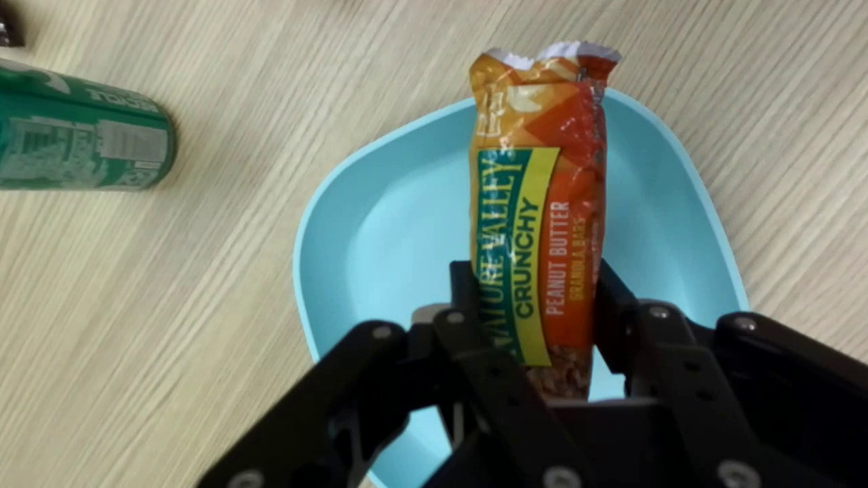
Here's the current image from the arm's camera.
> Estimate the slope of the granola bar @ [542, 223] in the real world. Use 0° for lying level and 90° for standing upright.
4°
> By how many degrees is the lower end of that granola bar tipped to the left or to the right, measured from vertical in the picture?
0°
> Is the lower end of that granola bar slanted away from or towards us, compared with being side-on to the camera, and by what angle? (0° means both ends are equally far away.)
6° away
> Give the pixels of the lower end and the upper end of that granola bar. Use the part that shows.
[541, 399] and [543, 44]
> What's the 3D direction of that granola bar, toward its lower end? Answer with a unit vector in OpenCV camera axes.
[0.02, 0.99, 0.14]
